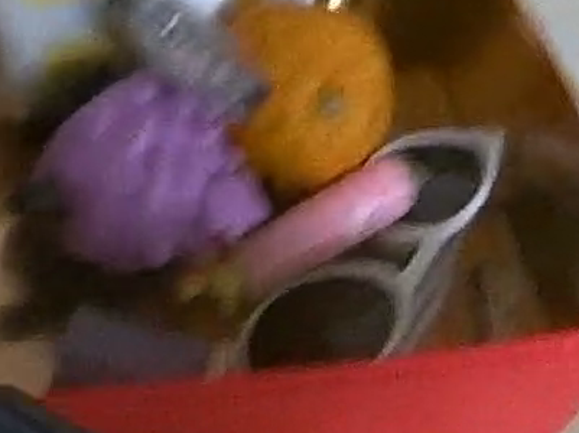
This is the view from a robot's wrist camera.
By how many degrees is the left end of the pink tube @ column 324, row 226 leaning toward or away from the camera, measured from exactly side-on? 17 degrees toward
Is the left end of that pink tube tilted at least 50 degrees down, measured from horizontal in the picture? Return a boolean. false
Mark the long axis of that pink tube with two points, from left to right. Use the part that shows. column 231, row 279 and column 414, row 171
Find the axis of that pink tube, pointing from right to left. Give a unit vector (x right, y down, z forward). [-0.85, 0.45, -0.27]
